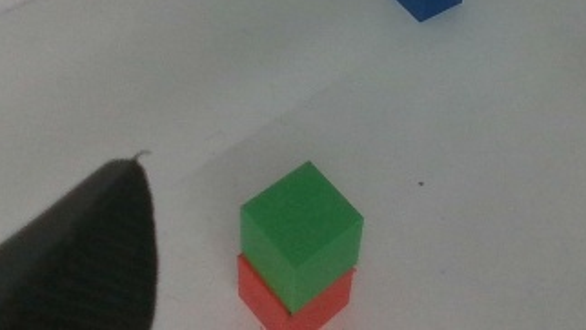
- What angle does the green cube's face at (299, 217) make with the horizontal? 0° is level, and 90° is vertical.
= 3 degrees
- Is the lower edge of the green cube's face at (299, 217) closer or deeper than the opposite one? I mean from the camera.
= closer
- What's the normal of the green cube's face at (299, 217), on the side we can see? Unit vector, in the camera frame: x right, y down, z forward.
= (0.02, -0.53, -0.85)
